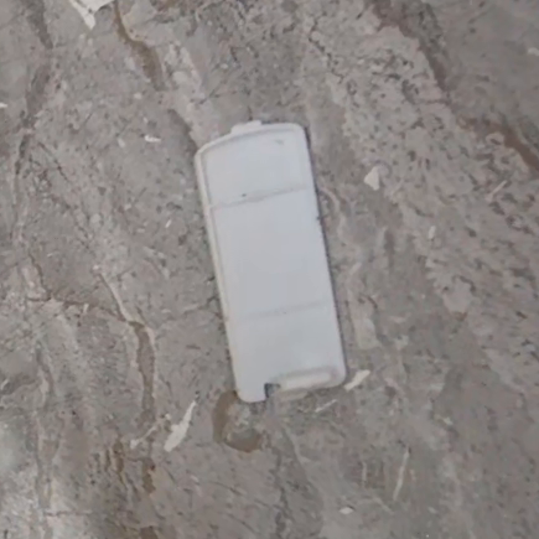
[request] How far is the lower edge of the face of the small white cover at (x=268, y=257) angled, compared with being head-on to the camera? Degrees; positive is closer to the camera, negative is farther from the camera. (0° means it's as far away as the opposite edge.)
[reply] 8
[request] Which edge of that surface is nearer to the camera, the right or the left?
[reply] Left.
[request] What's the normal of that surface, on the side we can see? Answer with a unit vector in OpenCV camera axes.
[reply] (0.28, -0.12, -0.95)
